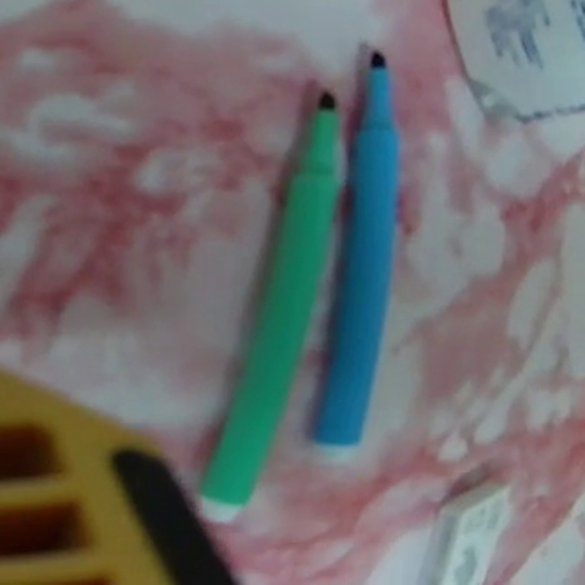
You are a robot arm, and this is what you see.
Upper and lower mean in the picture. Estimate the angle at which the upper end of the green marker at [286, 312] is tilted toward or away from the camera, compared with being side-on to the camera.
5 degrees away

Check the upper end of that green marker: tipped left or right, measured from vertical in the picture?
right

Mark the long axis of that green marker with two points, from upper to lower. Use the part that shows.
[328, 94] and [214, 519]

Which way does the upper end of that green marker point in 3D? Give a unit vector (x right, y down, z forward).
(0.20, -0.97, 0.10)

